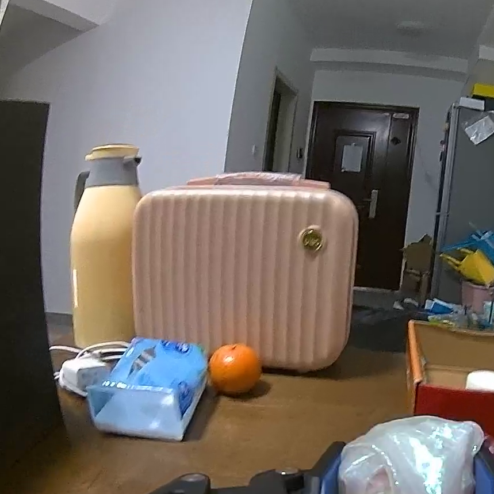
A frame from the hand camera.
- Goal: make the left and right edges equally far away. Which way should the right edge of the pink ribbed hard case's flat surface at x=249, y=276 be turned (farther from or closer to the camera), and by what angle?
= Turn it 17 deg farther from the camera.
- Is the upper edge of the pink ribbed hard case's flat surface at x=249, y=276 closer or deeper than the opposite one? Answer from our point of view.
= Closer.
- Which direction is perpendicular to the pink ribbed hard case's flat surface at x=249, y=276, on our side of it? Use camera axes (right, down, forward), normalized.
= (-0.29, 0.09, -0.95)
